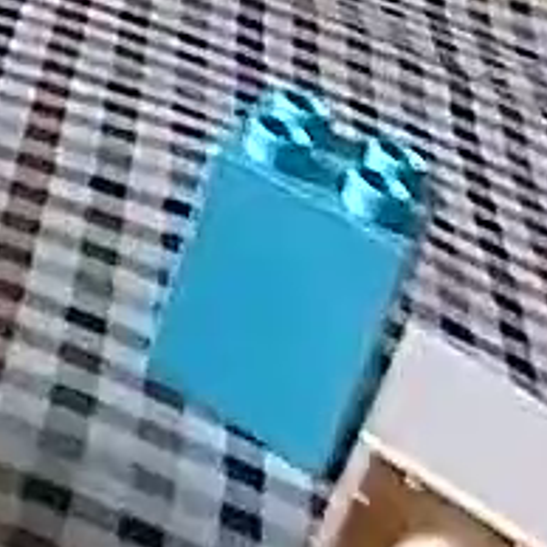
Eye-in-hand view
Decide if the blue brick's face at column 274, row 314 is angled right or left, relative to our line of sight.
left
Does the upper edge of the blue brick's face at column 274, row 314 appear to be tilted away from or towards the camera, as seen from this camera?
towards
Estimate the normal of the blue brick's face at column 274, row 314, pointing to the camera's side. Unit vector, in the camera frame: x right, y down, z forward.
[-0.27, 0.29, -0.92]
